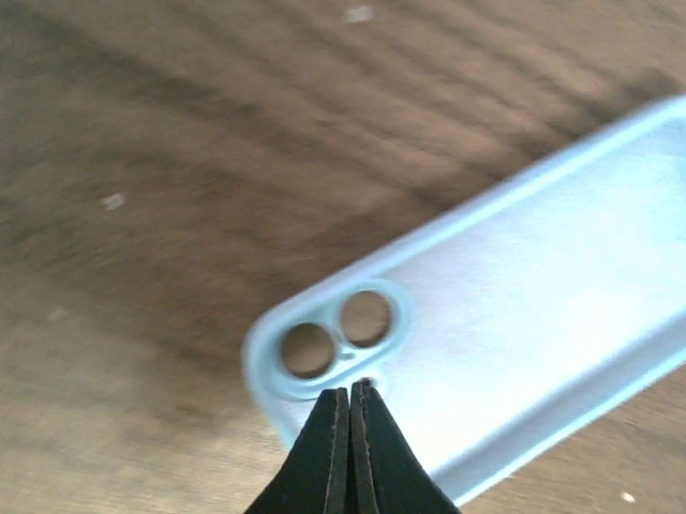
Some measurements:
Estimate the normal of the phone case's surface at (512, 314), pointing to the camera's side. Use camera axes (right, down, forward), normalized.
[0.23, 0.14, -0.96]
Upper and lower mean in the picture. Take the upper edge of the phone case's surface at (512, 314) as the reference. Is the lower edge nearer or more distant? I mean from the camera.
more distant
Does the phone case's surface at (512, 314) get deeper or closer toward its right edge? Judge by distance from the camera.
deeper
